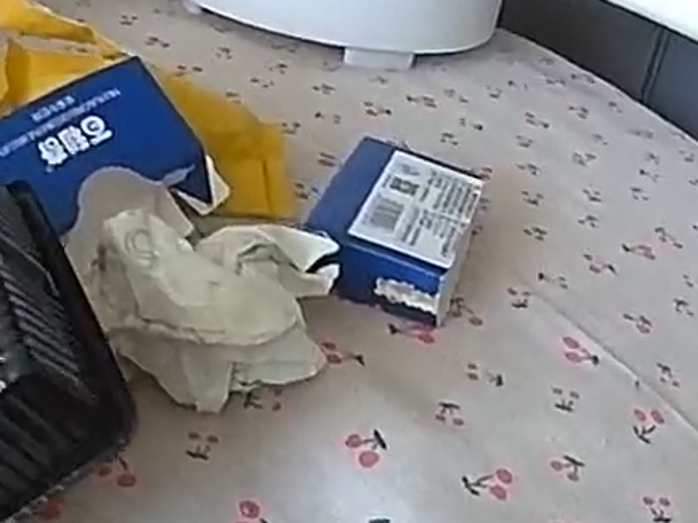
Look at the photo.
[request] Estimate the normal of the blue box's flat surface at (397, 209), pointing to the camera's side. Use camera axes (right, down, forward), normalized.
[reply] [0.20, -0.82, -0.54]
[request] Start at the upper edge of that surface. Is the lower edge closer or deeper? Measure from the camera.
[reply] closer
